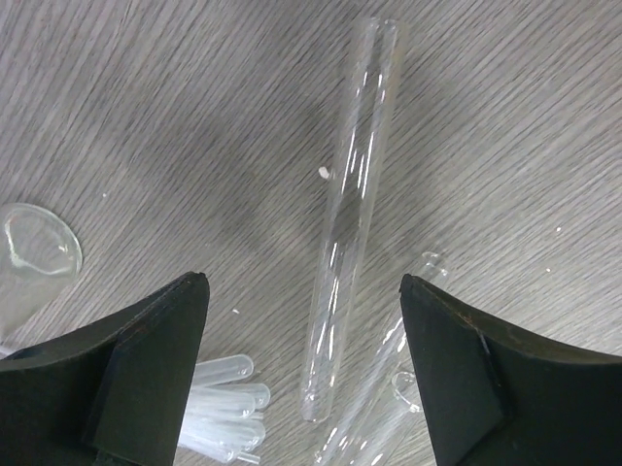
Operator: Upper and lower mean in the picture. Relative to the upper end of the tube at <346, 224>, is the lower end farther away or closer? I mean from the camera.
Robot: Farther away
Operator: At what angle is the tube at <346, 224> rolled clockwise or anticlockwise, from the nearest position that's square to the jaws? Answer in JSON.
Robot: {"direction": "clockwise", "degrees": 7}
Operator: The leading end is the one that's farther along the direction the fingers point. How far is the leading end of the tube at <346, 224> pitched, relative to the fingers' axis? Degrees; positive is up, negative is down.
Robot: 65
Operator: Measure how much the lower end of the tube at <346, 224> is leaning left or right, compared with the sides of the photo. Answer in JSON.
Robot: {"direction": "left", "degrees": 10}
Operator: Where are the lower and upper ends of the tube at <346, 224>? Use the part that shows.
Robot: <312, 422> and <381, 19>
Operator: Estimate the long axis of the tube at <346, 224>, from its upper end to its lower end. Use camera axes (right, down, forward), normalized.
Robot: x=-0.12, y=0.90, z=0.41
